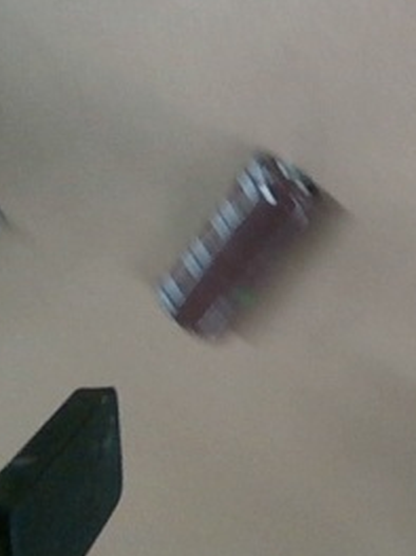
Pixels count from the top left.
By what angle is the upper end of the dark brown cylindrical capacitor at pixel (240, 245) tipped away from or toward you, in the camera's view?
16° toward
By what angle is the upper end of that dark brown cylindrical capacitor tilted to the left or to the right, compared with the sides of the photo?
35° right
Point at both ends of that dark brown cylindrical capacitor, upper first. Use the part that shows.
(294, 167) and (183, 326)
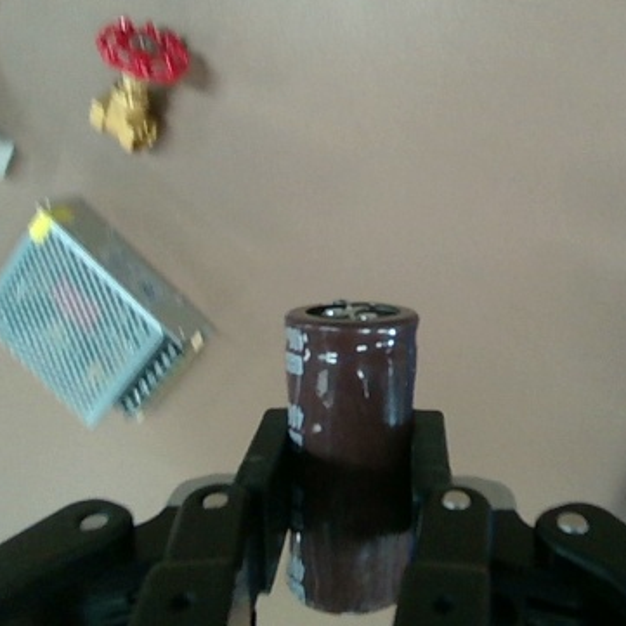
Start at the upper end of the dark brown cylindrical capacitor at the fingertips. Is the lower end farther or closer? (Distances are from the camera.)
farther
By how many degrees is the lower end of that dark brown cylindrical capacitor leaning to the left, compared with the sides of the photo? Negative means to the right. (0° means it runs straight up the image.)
3
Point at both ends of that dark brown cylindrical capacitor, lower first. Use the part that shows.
(344, 613) and (359, 302)
